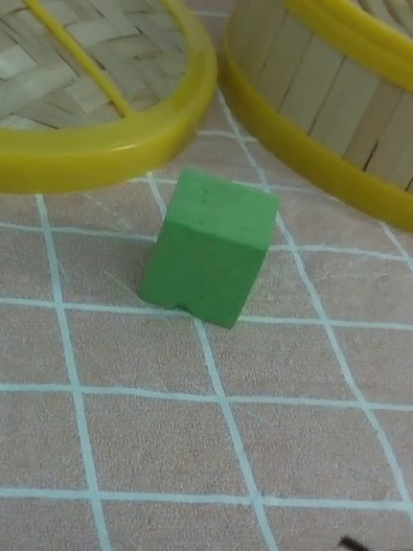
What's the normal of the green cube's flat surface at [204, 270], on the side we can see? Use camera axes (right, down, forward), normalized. [-0.13, 0.56, -0.82]
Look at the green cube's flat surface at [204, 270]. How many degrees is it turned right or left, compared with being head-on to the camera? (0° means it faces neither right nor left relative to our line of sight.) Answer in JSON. {"direction": "left", "degrees": 9}
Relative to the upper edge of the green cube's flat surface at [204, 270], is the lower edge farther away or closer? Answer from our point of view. farther away
